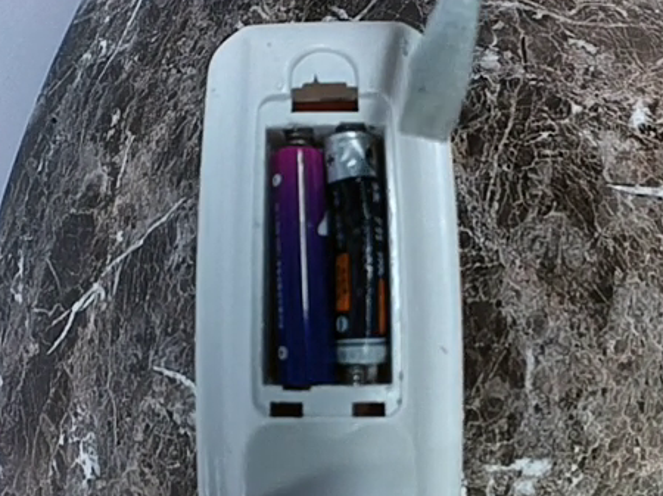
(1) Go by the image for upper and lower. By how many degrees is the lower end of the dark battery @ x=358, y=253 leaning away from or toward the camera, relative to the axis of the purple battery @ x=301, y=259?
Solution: 0 degrees
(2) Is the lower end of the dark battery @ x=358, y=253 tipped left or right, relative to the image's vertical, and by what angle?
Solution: Right by 3 degrees
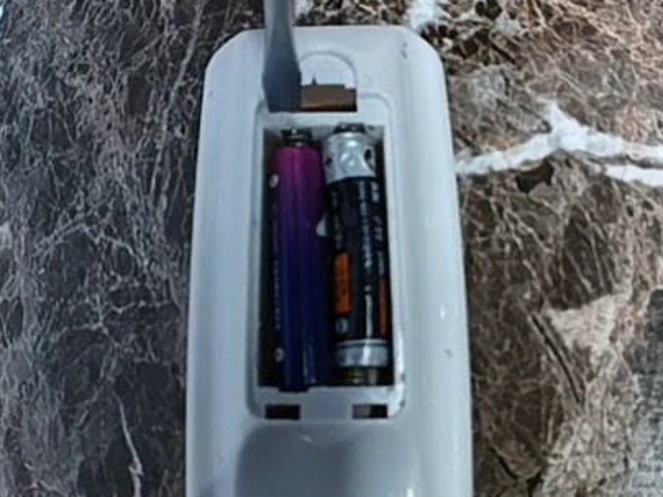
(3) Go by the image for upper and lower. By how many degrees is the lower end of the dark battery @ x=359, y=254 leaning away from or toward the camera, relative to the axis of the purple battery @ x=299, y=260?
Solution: 0 degrees
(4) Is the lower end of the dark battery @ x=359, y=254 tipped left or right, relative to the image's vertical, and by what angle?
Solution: Right by 3 degrees
